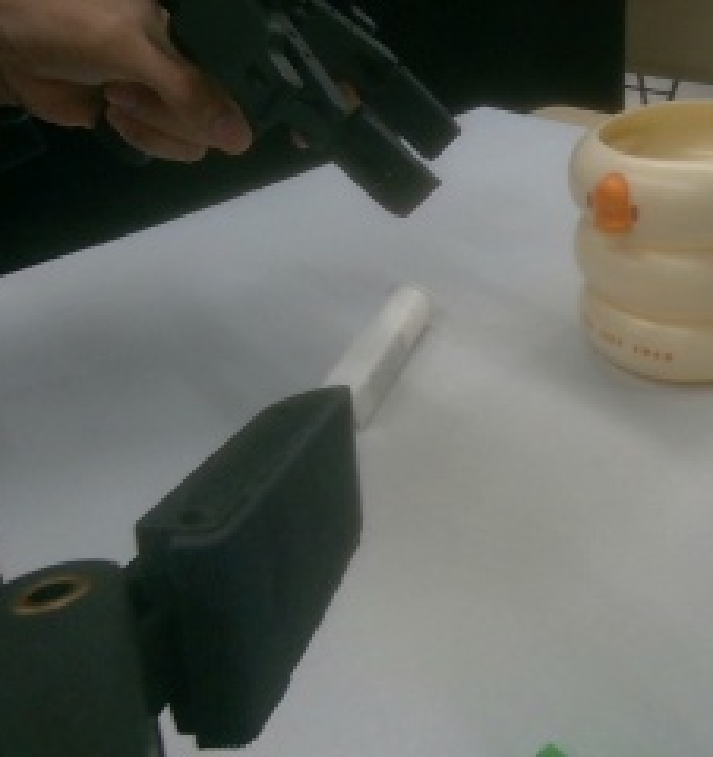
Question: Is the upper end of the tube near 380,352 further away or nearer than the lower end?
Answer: Further away.

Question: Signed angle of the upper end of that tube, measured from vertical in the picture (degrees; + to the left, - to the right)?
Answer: -34

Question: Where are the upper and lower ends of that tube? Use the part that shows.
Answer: 422,290 and 338,415

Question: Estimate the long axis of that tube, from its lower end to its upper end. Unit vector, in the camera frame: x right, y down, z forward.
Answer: [0.44, -0.66, 0.61]

